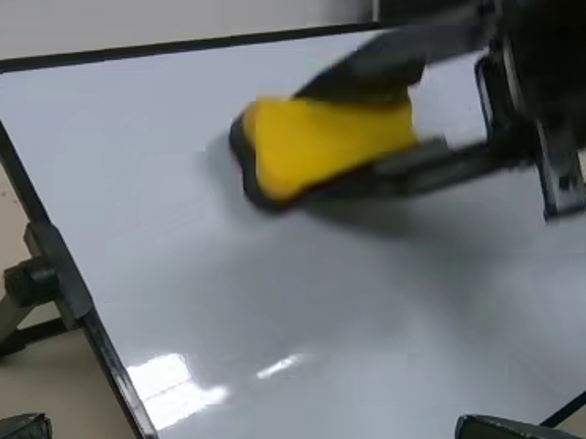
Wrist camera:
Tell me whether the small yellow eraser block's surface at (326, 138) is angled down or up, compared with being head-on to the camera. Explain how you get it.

Normal (right, down, forward): [0.39, -0.38, -0.84]
Result: up

